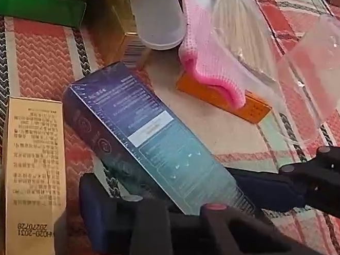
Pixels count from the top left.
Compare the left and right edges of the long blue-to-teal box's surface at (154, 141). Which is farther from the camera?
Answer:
Right
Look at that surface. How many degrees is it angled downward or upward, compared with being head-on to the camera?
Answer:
34 degrees up
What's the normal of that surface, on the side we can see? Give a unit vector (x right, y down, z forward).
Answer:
(0.45, -0.53, -0.72)
